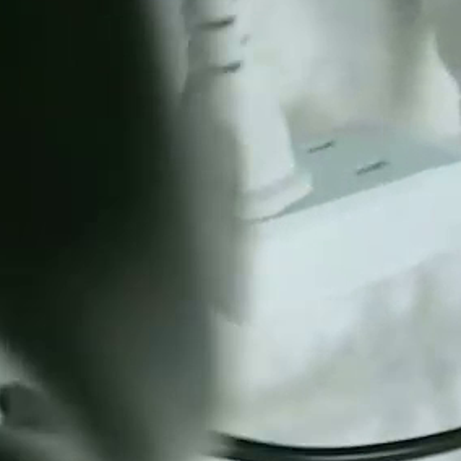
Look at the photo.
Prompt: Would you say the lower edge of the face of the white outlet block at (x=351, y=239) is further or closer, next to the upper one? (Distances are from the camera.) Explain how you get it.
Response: Normal (right, down, forward): x=0.48, y=0.19, z=-0.86
Result: further

